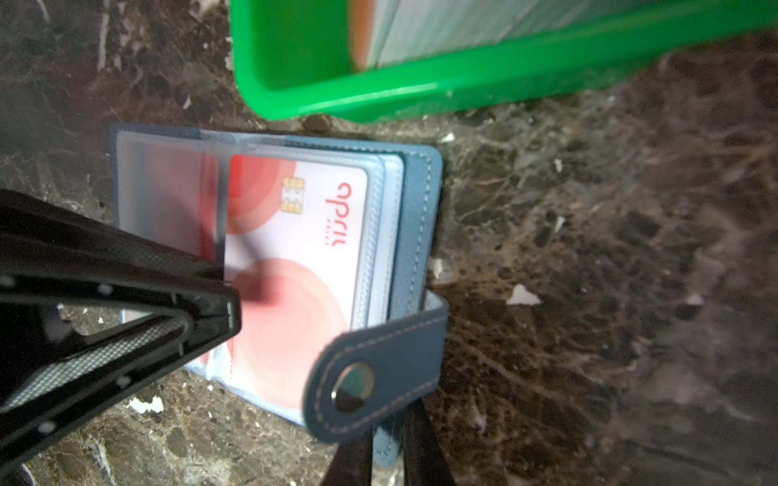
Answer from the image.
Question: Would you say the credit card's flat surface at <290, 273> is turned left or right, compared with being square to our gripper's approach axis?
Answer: left

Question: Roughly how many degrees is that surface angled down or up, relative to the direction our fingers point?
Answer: up by 20 deg

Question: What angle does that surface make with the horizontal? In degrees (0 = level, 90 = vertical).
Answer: 0 deg

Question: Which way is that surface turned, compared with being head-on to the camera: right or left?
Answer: left

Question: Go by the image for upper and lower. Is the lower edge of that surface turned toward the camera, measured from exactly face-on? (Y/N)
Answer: N

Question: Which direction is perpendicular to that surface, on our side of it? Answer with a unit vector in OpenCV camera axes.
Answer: [-0.33, 0.08, -0.94]

